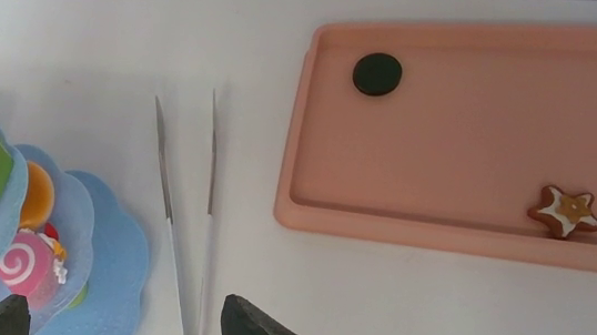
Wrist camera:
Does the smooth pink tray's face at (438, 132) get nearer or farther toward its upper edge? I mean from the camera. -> farther
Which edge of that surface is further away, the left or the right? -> the right edge
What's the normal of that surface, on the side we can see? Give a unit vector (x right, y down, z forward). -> x=0.10, y=-0.46, z=-0.88
